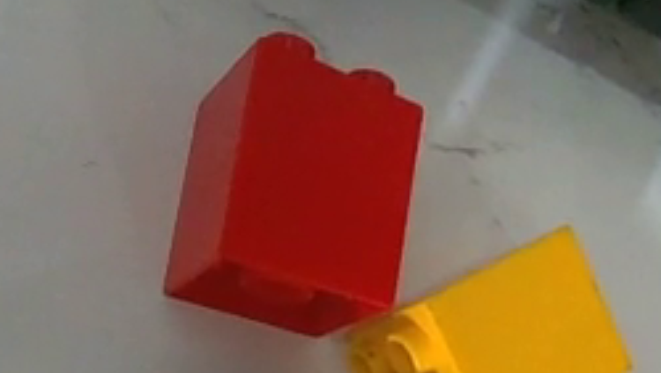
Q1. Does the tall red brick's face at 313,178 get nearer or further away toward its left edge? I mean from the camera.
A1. Nearer

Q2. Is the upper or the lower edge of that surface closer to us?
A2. Lower

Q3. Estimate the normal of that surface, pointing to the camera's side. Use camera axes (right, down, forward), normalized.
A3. [0.41, -0.28, -0.87]

